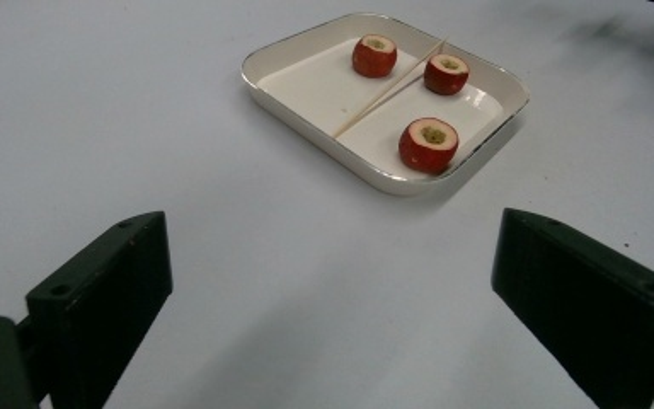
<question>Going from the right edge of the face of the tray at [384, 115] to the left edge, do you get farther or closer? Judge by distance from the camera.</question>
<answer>closer</answer>
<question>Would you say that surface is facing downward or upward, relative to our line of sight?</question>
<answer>up</answer>
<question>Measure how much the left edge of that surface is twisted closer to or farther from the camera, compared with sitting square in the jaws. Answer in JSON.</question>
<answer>{"direction": "closer", "degrees": 4}</answer>
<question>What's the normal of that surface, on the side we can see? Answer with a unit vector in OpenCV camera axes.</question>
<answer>x=0.14, y=-0.63, z=-0.76</answer>
